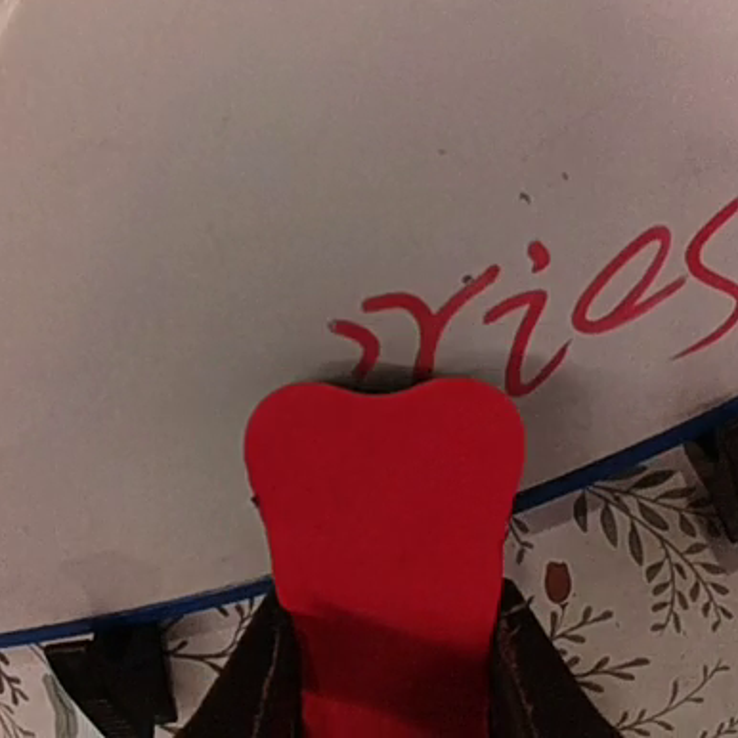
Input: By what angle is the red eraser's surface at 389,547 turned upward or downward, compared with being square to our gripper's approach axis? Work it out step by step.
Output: Normal (right, down, forward): x=-0.10, y=-0.05, z=-0.99
Fingers: x=0.02, y=-0.55, z=0.84
Result: 36° upward
